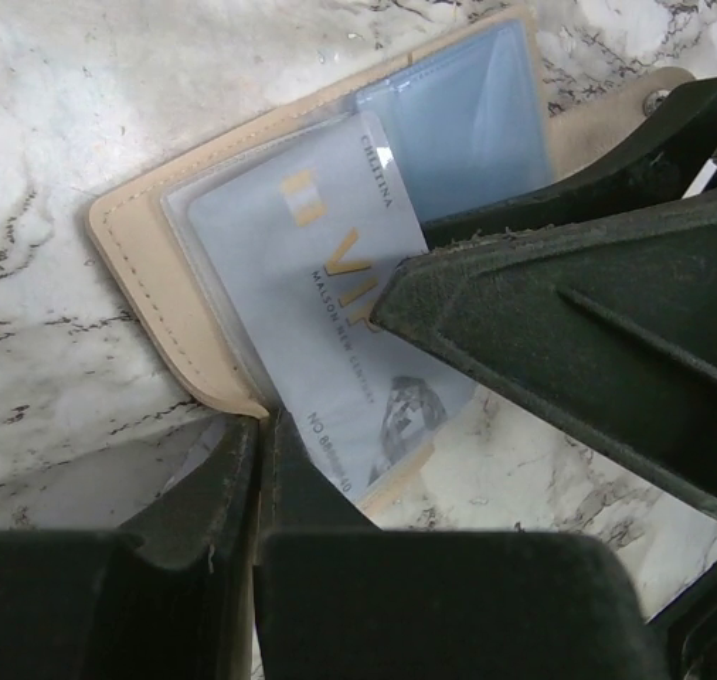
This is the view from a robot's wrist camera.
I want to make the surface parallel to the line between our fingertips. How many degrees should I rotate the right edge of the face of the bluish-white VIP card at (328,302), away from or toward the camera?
turn it toward the camera by 29 degrees

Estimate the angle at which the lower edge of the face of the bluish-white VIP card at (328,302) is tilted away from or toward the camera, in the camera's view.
away by 7 degrees

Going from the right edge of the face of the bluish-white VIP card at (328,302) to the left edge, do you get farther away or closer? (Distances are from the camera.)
closer

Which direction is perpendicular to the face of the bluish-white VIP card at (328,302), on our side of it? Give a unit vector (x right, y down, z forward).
x=0.58, y=0.16, z=-0.80

